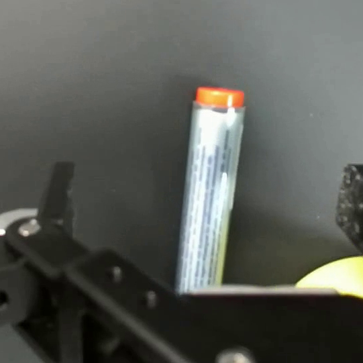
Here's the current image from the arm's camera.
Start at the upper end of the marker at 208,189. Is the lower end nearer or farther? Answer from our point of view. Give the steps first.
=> Ends: lower 196,296; upper 219,88
Axis, upper to lower (right, down, forward): (-0.10, 0.96, 0.27)
Result: Farther.
